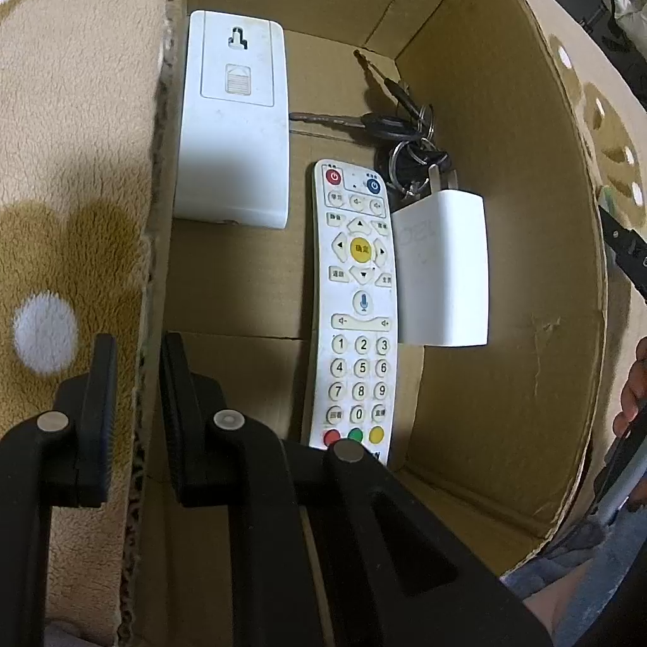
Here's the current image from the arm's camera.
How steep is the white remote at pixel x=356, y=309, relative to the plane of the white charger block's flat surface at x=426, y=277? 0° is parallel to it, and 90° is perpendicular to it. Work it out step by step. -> Ends: lower x=345, y=463; upper x=344, y=156
Axis, upper to lower (right, down, forward): [0.00, 1.00, -0.10]
Other normal: [-0.78, -0.03, -0.62]
Result: 2°.
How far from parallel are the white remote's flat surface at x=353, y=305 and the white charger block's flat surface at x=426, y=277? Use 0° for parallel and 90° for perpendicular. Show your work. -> Normal (right, down, forward): [0.38, -0.09, -0.92]
Other normal: [-0.78, -0.03, -0.62]
Result: 74°.
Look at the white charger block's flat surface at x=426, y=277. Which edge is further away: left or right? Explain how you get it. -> Normal (right, down, forward): [-0.78, -0.03, -0.62]
Result: Left.
